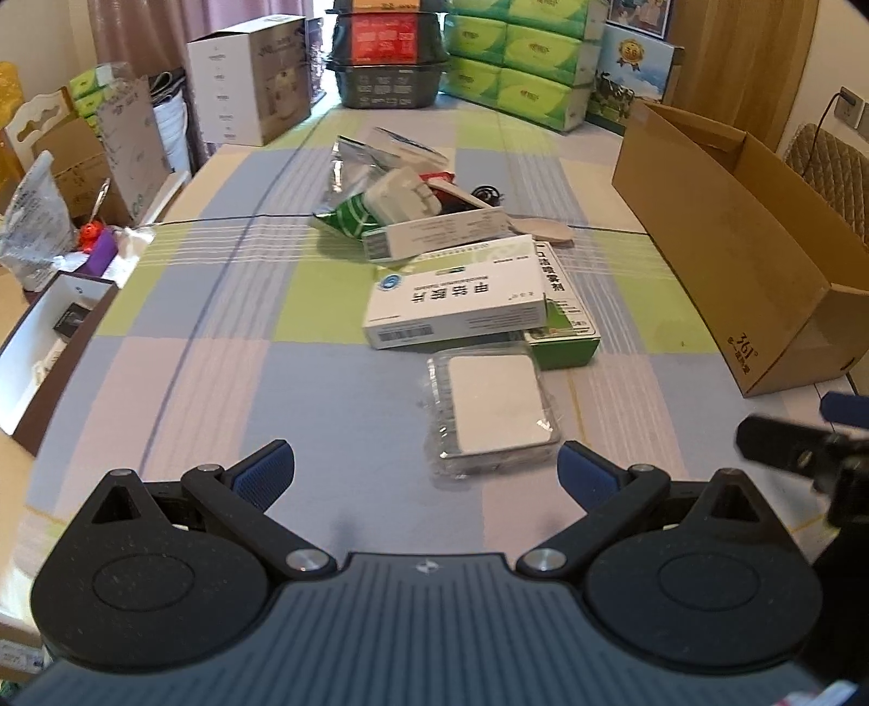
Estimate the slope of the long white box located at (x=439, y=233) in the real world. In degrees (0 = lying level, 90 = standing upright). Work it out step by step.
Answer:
Ends: right (x=514, y=216); left (x=364, y=252)
Axis, left to right (right, down, forward): (0.89, -0.32, 0.33)
Up: (0.05, -0.59, -0.80)
Result: 1 degree
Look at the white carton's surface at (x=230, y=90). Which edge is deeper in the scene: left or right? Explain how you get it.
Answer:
Normal (right, down, forward): (-0.29, 0.76, -0.59)
Result: left
